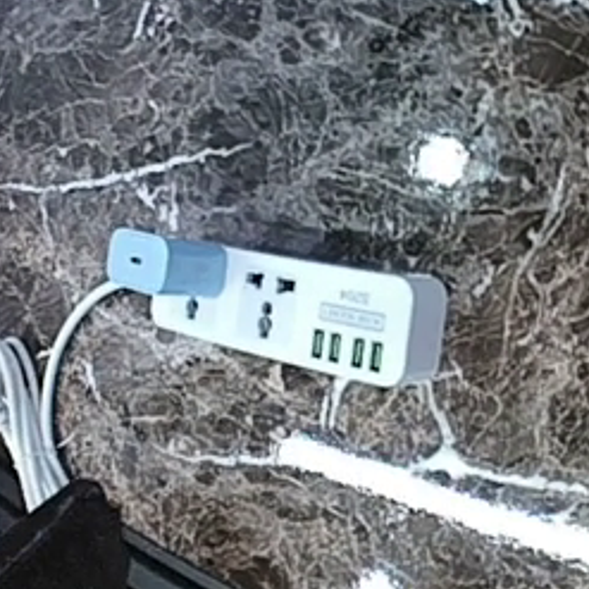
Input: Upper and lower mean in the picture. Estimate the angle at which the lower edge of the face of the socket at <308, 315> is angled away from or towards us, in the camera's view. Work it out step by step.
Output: Normal (right, down, forward): [-0.62, 0.00, -0.79]
Result: away by 2 degrees
